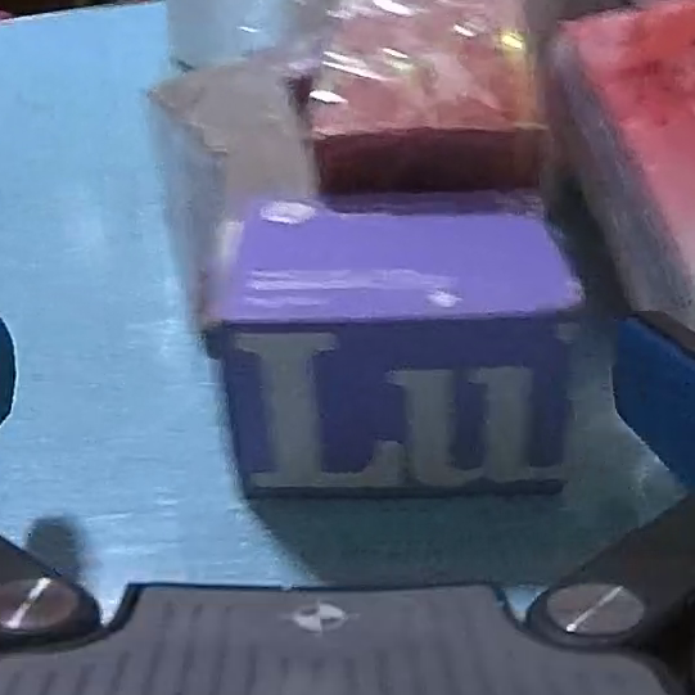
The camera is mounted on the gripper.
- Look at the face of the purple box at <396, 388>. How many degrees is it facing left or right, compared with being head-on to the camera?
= Left by 2°.
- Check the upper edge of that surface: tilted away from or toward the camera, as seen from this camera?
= Toward.
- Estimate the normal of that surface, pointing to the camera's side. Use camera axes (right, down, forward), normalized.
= [-0.07, 0.58, -0.81]
